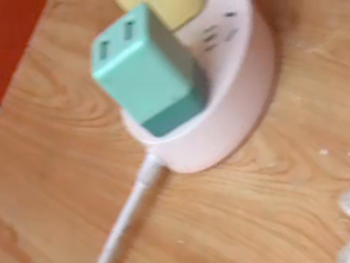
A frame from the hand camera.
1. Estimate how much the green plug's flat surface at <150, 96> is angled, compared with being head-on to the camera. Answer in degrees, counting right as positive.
-1
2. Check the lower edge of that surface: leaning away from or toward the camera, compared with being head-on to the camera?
away from the camera
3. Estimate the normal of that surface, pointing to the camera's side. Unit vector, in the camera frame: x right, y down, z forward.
x=0.00, y=0.69, z=-0.72
